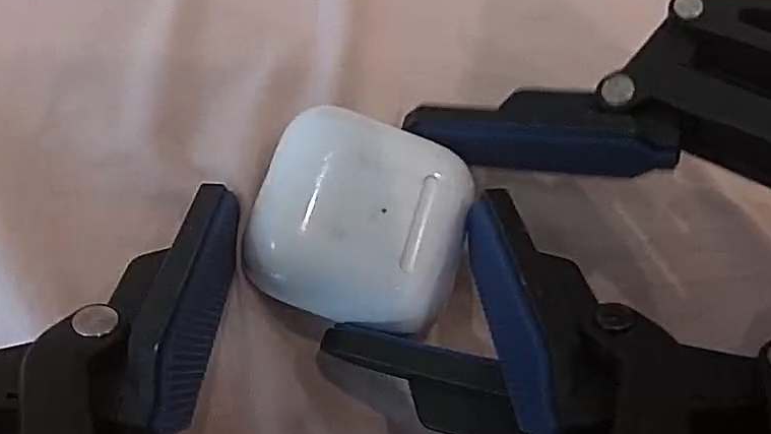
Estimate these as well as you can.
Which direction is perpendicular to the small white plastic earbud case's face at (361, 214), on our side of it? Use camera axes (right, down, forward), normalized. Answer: (0.15, -0.24, -0.96)
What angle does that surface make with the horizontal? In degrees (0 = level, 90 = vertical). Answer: 10 deg
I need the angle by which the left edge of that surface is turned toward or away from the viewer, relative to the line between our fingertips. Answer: Toward by 5 deg
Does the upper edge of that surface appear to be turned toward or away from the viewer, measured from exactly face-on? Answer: Away
